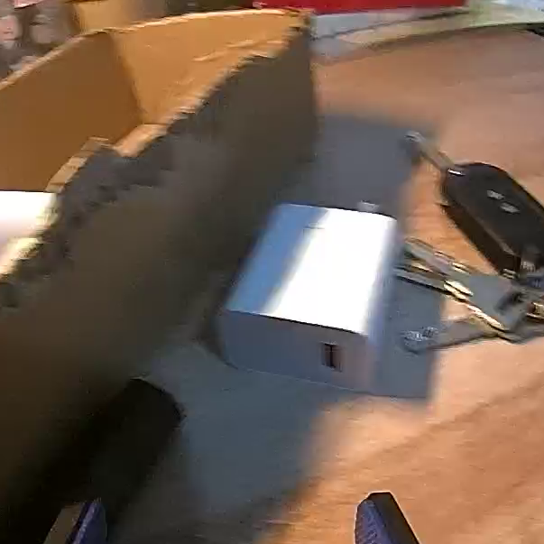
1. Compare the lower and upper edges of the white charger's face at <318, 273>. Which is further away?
The upper edge
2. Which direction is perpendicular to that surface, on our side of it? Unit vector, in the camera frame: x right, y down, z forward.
(-0.08, -0.75, -0.66)
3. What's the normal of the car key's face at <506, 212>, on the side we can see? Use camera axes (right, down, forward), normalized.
(-0.12, -0.75, -0.65)
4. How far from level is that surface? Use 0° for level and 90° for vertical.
2°
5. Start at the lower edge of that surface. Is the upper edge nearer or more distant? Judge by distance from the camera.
More distant
